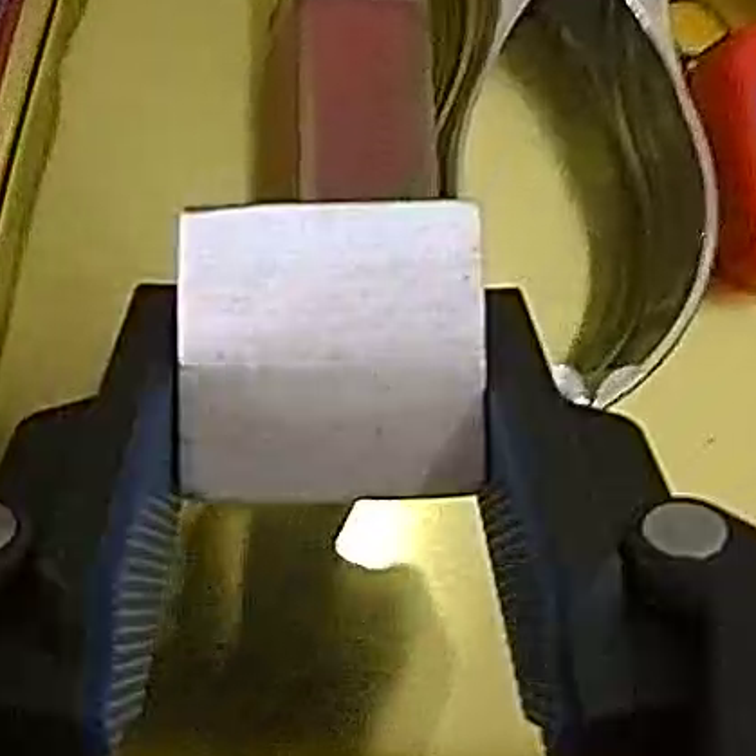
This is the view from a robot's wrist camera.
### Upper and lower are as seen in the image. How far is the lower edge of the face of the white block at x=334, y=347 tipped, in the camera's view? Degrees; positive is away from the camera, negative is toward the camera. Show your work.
Normal (right, down, forward): [0.04, 0.03, -1.00]
Result: 0

